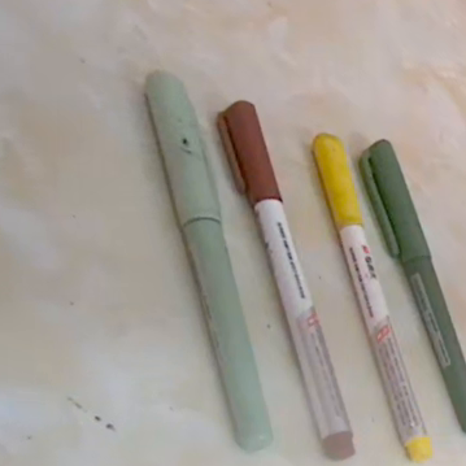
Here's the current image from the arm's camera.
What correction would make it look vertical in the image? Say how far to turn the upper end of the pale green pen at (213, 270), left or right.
Turn it right by 14 degrees.
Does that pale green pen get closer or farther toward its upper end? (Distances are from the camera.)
Farther.
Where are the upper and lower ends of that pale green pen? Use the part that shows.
(162, 71) and (259, 449)
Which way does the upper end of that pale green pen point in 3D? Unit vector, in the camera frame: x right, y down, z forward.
[-0.17, -0.86, 0.47]
